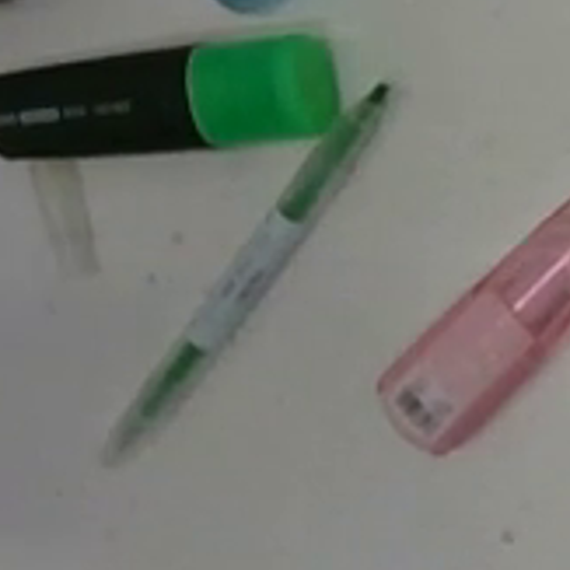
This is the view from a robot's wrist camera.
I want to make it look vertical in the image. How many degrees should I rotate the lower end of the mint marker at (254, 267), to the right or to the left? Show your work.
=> Ends: lower (109, 464); upper (388, 87)
Result: Turn it to the right by 36 deg.
